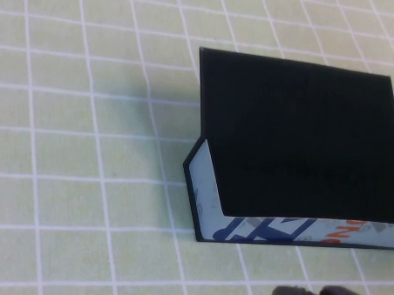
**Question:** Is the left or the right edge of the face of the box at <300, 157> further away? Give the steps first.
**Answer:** Normal (right, down, forward): (0.33, -0.43, -0.84)
Result: Right

